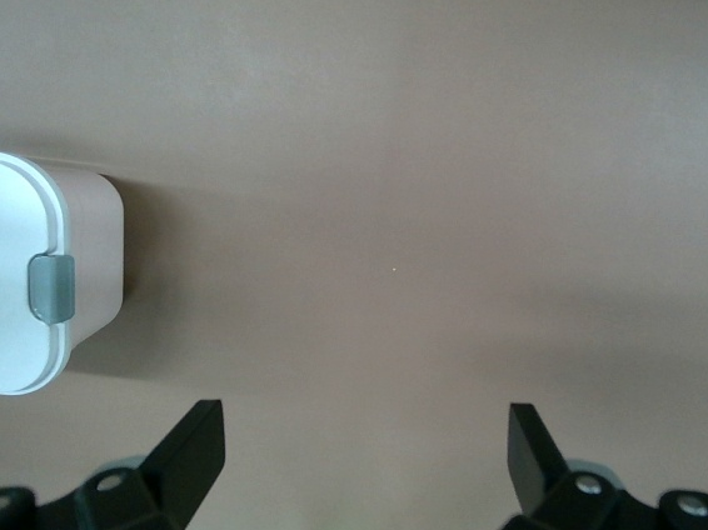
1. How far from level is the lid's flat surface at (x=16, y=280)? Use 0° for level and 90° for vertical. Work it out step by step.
Normal (right, down, forward): x=-0.08, y=0.23, z=-0.97
Up: x=-0.14, y=0.22, z=-0.96
Result: 3°
